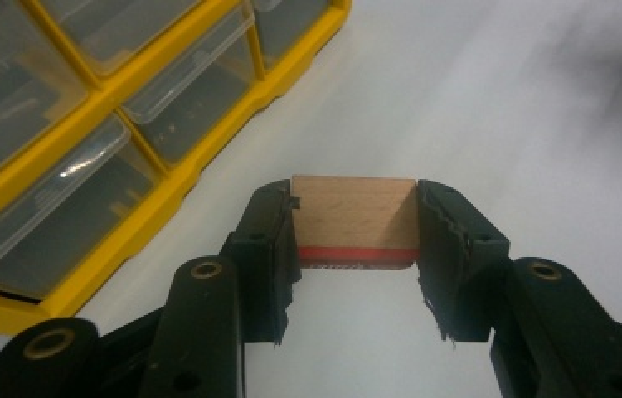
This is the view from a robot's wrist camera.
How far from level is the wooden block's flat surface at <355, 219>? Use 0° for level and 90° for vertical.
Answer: 12 degrees.
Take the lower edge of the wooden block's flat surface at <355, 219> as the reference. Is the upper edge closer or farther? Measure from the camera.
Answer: Farther.
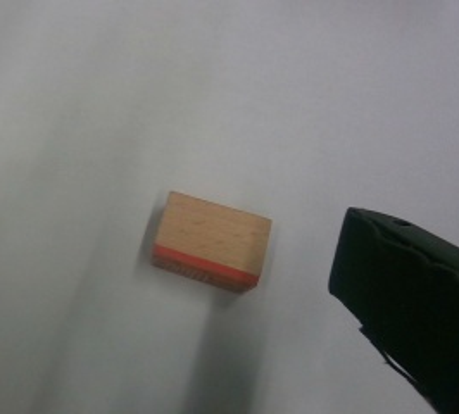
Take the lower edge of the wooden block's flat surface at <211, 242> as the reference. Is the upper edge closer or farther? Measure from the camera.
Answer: Farther.
